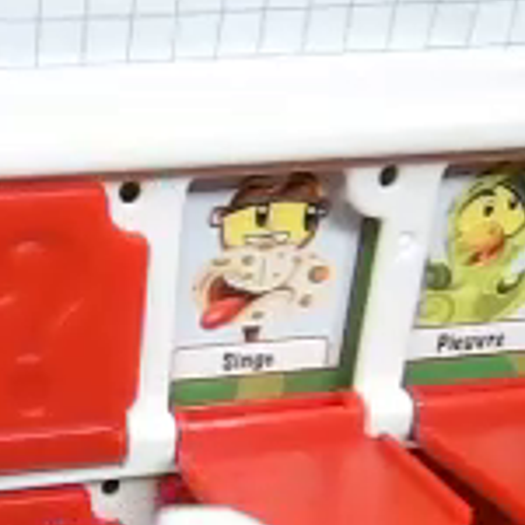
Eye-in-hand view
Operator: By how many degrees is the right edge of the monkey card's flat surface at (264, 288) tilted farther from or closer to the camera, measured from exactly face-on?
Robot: farther from the camera by 24 deg
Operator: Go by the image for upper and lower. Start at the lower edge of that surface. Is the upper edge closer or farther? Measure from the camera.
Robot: closer
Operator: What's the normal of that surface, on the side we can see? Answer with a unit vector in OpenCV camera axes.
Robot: (0.37, 0.37, -0.85)
